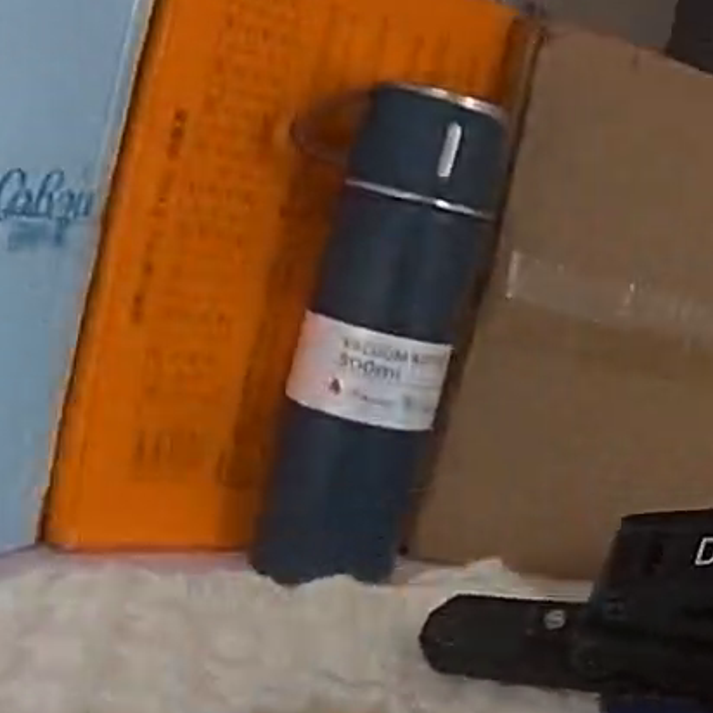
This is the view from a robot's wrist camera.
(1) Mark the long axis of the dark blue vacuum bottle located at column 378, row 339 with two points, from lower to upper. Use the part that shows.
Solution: column 312, row 590 and column 448, row 91
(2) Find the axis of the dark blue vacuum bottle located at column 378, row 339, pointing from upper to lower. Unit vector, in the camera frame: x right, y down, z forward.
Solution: x=-0.25, y=0.96, z=0.13
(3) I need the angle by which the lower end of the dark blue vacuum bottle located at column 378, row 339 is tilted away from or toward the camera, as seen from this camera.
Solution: 7 deg away.
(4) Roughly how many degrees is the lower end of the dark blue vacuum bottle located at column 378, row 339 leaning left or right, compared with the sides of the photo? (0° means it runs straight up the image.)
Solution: 15 deg left.
